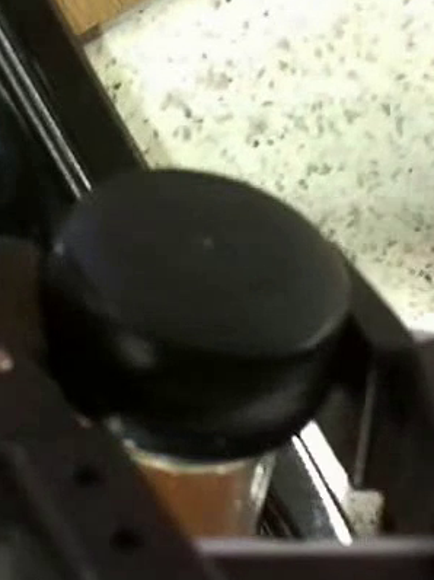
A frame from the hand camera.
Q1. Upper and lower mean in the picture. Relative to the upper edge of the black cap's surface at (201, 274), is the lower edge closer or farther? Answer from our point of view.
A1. Closer.

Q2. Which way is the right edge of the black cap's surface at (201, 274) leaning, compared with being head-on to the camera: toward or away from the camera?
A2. Away from the camera.

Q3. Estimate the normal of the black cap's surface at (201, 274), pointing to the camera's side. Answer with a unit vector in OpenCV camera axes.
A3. x=0.19, y=-0.74, z=-0.65

